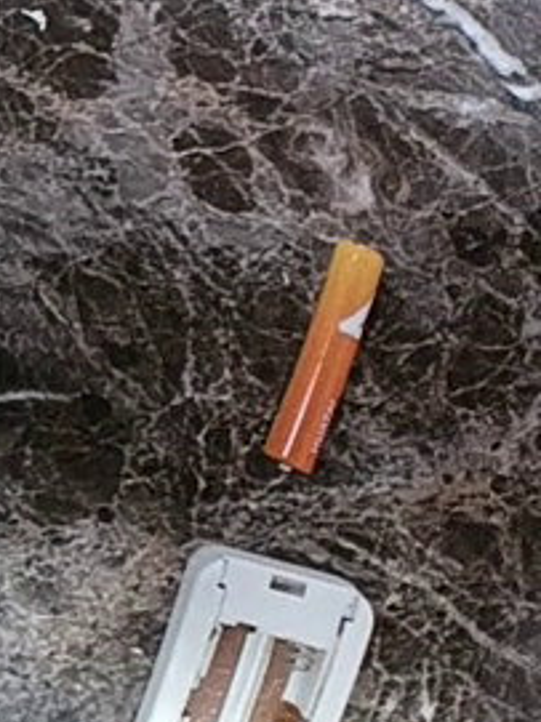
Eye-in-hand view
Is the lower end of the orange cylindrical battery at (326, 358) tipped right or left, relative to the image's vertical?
left

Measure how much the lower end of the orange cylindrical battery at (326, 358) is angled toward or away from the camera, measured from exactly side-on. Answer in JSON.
{"direction": "toward", "degrees": 7}

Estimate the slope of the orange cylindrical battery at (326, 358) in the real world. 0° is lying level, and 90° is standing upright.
1 deg

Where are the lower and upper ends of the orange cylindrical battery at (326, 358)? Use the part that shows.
(284, 466) and (363, 247)

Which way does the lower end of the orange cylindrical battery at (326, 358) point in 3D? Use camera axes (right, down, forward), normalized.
(-0.37, 0.92, -0.10)

